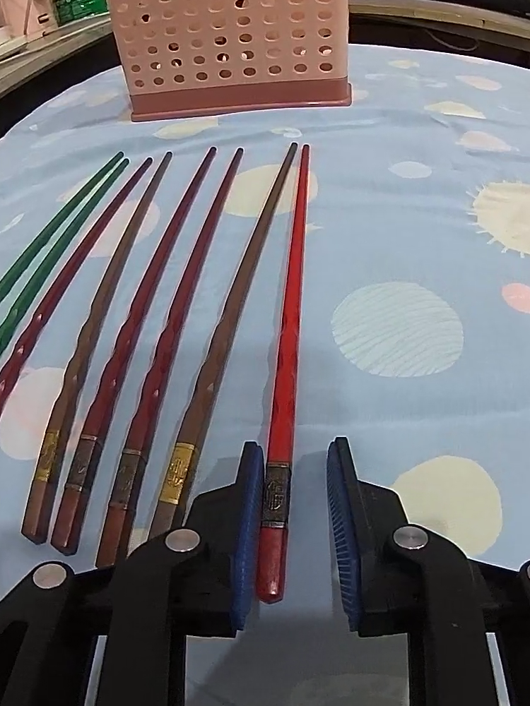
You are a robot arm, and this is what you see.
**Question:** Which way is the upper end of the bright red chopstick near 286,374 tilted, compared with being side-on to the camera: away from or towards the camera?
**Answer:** away from the camera

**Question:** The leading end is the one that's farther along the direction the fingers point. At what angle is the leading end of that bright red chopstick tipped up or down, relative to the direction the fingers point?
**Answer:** up by 37 degrees

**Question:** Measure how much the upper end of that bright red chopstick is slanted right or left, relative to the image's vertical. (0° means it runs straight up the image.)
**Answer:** right by 5 degrees

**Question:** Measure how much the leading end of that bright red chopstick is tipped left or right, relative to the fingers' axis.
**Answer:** right by 4 degrees

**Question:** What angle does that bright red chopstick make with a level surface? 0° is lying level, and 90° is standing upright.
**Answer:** 1 degree

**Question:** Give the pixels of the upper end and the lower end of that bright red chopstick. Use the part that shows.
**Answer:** 305,145 and 268,604

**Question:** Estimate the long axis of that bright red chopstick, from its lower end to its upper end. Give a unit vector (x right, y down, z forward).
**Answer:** [0.10, -0.79, 0.61]

